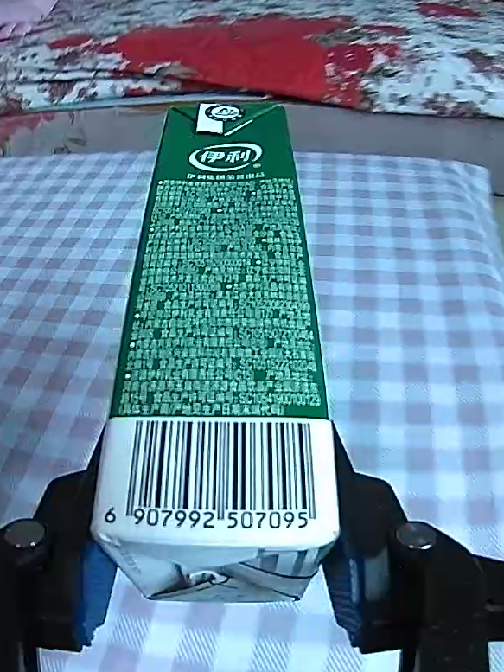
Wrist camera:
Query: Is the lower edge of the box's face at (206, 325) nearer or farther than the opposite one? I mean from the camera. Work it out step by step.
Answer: Normal (right, down, forward): (0.01, -0.61, -0.79)
Result: Nearer.
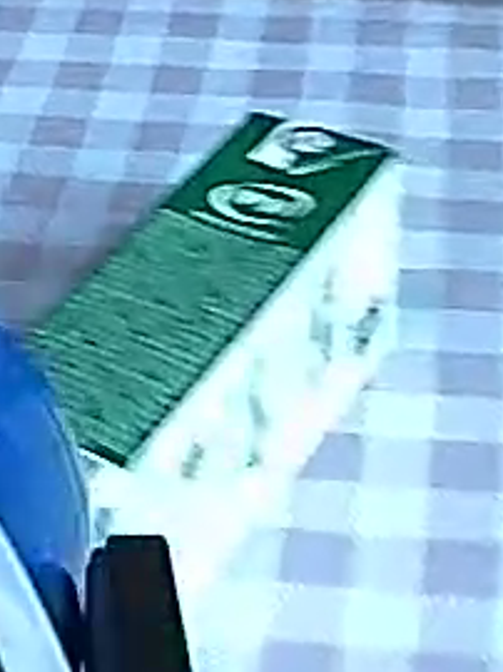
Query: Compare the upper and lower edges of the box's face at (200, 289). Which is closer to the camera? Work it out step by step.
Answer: Normal (right, down, forward): (-0.02, -0.76, -0.64)
Result: The lower edge.
